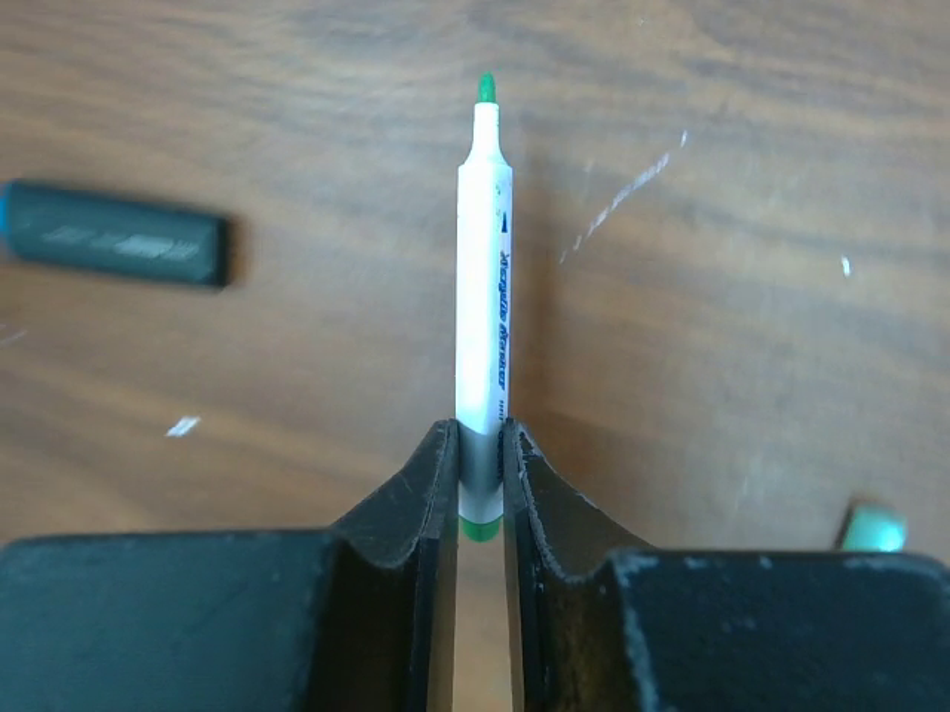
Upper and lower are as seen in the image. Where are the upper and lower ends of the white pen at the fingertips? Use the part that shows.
(487, 74) and (478, 540)
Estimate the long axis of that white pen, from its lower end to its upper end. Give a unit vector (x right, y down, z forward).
[0.02, -0.99, -0.11]
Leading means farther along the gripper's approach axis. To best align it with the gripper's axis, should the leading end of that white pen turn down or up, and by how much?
turn it 47 deg down
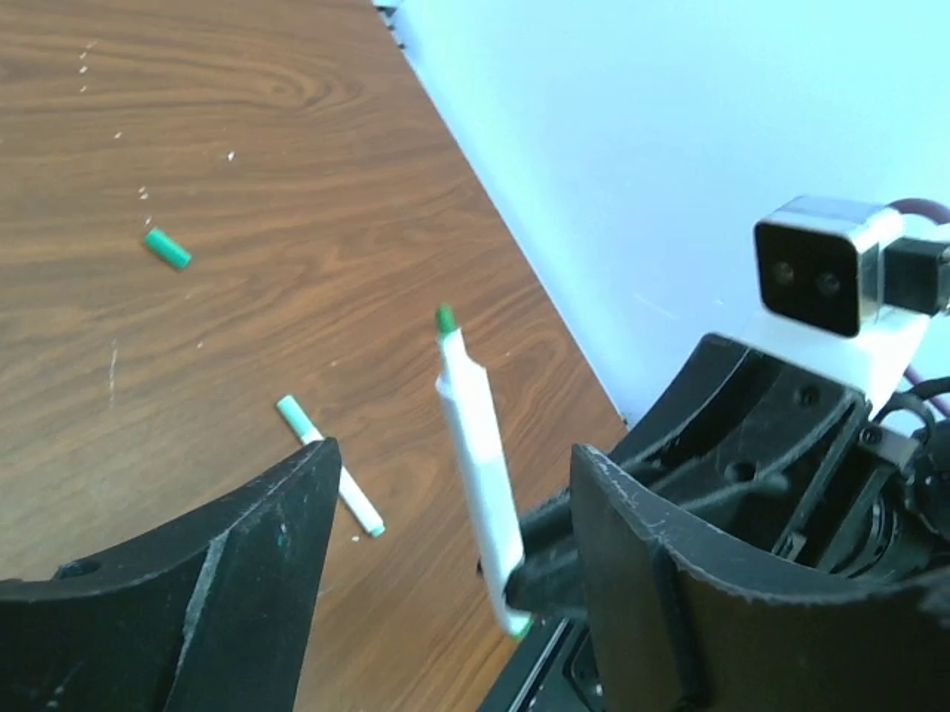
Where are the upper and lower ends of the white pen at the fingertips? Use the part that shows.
(446, 305) and (520, 637)
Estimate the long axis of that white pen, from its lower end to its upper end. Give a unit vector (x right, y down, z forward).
[-0.19, -0.90, -0.40]
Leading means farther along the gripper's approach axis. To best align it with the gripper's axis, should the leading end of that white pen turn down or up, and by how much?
turn it 66 deg down
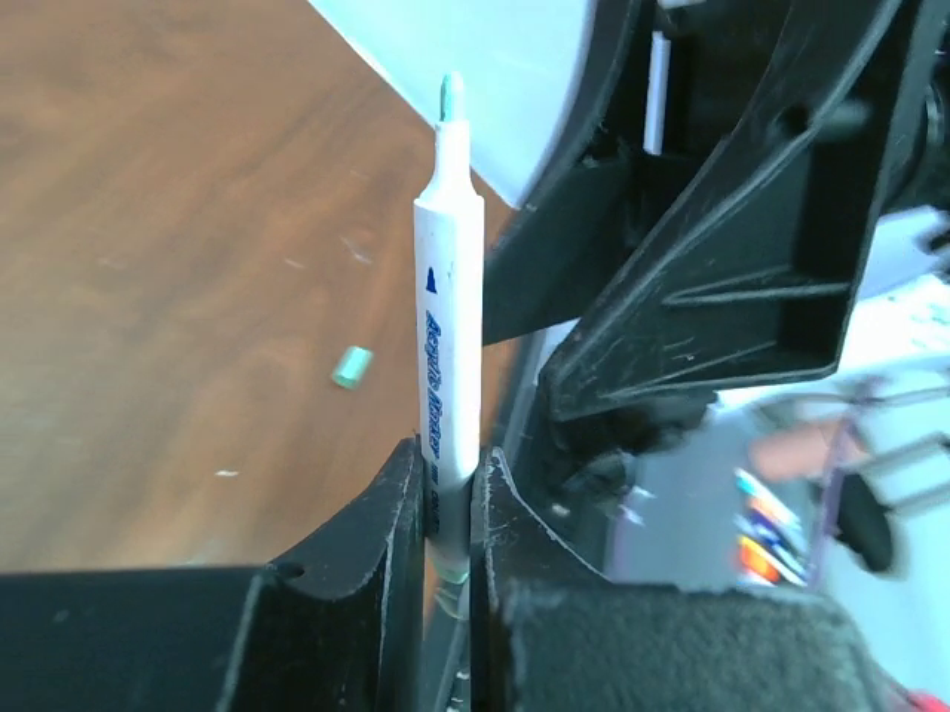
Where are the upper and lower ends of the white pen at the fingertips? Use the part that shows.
(451, 73) and (449, 582)
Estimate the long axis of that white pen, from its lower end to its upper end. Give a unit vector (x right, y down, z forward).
[0.02, -0.90, -0.44]
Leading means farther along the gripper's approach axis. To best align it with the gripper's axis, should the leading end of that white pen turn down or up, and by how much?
turn it 68 deg down
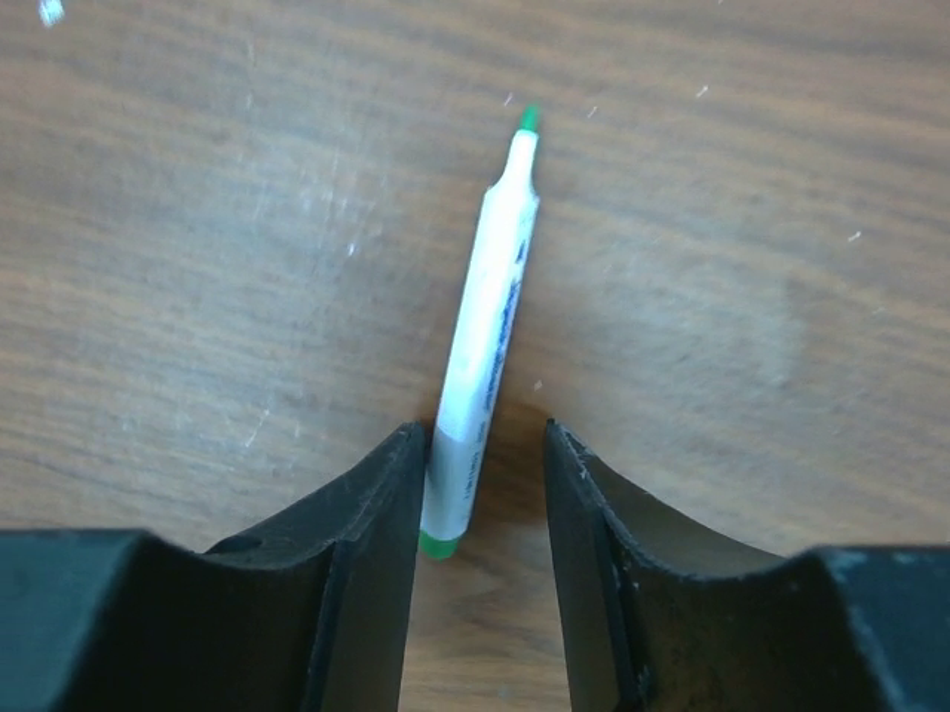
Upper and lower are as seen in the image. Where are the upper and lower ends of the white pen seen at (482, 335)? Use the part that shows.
(530, 105) and (435, 558)
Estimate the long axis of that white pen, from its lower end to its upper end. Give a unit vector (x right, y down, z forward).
[0.20, -0.97, -0.15]
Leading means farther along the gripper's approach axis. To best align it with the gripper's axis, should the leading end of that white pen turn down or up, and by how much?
turn it 49 deg down
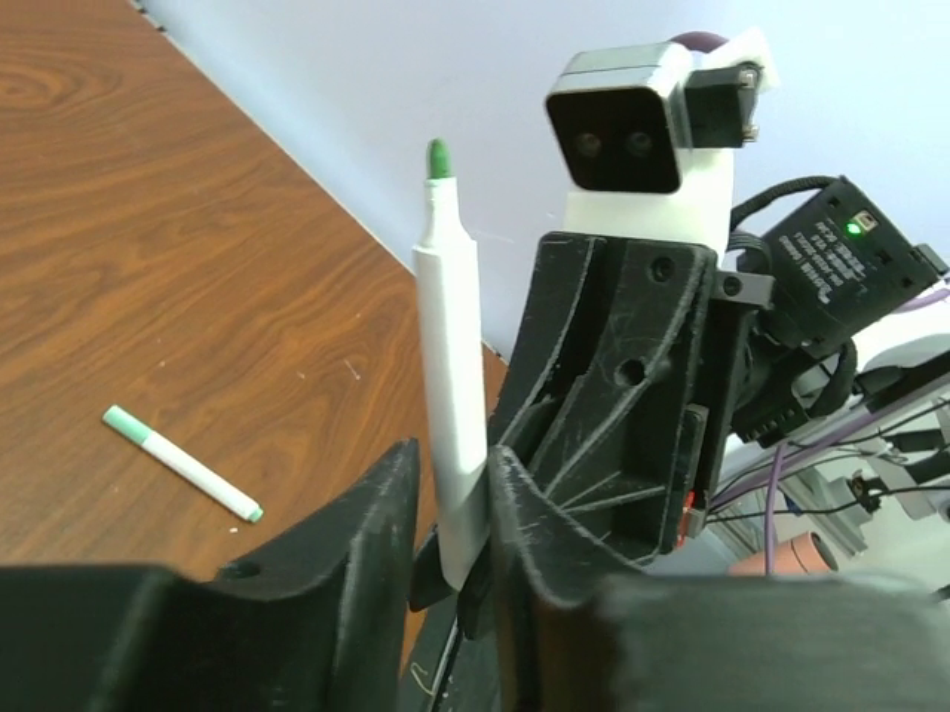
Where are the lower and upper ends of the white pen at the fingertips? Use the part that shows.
(465, 589) and (439, 140)
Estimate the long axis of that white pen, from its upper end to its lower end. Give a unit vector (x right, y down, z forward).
[0.04, 0.94, 0.34]
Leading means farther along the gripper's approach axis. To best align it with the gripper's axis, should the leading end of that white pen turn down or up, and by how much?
turn it 62 deg down
